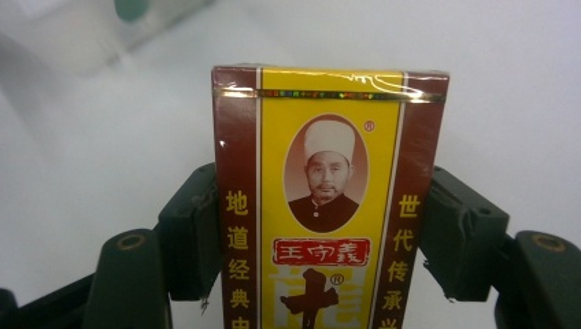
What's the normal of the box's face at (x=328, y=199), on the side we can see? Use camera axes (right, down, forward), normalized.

x=0.01, y=0.27, z=-0.96

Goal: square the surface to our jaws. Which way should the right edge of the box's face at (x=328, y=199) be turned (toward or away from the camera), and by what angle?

0 deg.

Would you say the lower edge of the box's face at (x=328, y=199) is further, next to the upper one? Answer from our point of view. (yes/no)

Yes.

